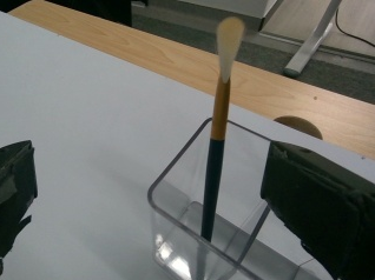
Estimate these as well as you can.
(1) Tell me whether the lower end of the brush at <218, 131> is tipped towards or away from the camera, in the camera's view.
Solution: away from the camera
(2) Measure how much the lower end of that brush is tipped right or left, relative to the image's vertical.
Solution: left by 7°
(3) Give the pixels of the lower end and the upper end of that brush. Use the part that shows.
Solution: <205, 239> and <232, 17>
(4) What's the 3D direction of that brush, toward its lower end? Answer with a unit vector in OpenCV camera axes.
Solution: [-0.06, 0.91, 0.42]
